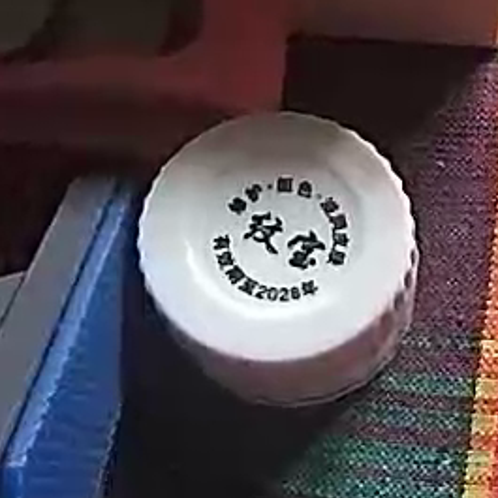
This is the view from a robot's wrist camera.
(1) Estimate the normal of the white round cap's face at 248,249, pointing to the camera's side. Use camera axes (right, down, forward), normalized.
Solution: [-0.11, -0.30, -0.95]
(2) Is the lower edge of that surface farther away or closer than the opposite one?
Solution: Closer
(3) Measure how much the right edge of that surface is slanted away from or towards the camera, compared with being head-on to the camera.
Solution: 6 degrees towards the camera
